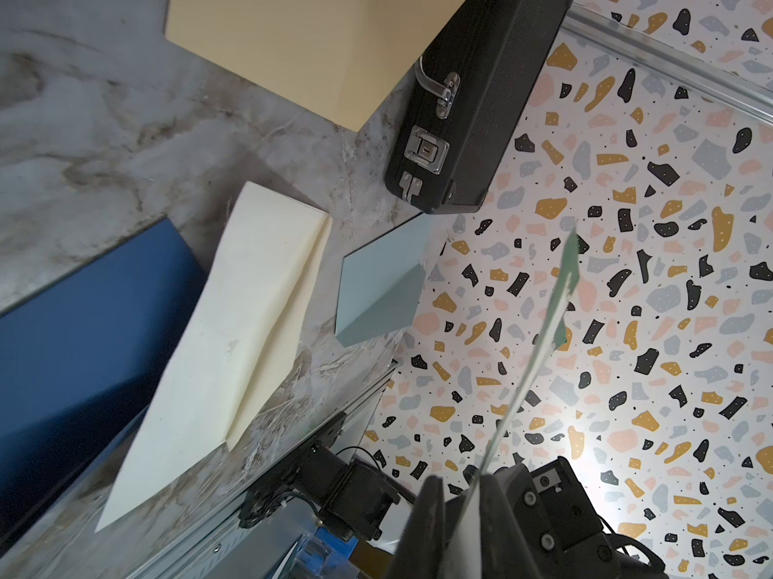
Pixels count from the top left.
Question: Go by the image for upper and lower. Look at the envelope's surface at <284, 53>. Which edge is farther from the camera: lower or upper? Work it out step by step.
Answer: Normal (right, down, forward): (0.81, 0.48, -0.35)
Result: Lower.

